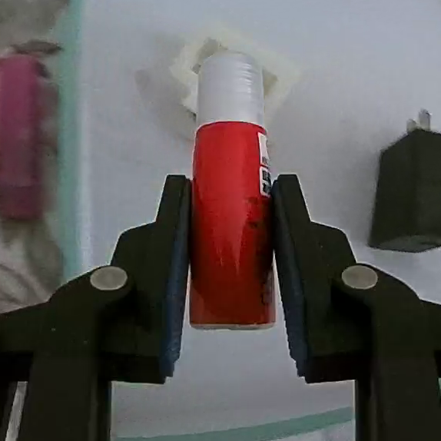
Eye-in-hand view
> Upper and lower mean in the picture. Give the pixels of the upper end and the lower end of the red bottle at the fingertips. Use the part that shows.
231,52 and 229,328
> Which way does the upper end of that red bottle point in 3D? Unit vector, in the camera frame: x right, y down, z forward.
(0.02, -0.96, 0.28)
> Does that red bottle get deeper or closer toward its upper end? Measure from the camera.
deeper
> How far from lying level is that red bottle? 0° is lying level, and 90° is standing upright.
10°
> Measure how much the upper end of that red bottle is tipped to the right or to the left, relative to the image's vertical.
0°
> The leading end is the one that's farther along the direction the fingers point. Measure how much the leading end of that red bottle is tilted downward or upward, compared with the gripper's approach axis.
40° upward
